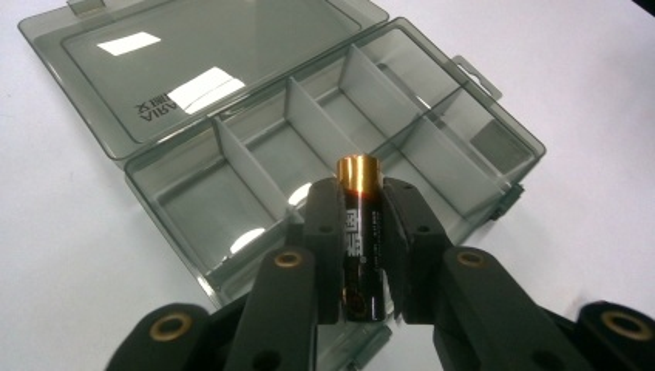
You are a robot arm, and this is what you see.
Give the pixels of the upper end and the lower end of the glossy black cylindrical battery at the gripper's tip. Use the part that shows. x=361, y=155 and x=363, y=320
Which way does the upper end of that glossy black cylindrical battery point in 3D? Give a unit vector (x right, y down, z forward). (0.01, -0.97, 0.25)
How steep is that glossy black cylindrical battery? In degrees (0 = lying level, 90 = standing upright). 9°
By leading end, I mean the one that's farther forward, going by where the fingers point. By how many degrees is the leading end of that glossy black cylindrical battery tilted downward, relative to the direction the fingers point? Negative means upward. -58
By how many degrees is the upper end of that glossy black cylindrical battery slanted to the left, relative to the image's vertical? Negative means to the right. 1
